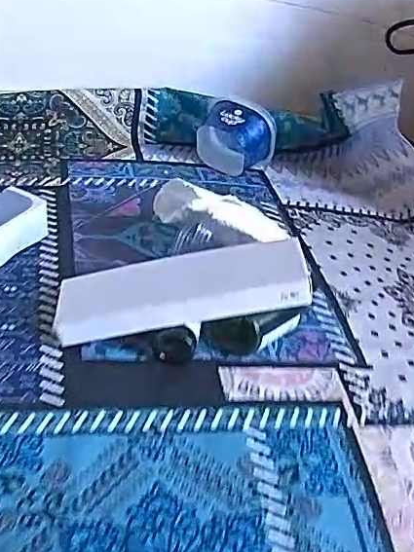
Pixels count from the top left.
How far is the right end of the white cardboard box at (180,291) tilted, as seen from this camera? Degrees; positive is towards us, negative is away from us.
4
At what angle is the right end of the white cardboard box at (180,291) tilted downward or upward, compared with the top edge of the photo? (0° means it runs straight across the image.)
11° up
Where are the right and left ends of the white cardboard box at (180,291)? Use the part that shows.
(309,267) and (51,319)
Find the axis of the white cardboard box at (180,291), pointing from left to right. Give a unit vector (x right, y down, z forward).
(0.98, -0.20, -0.02)
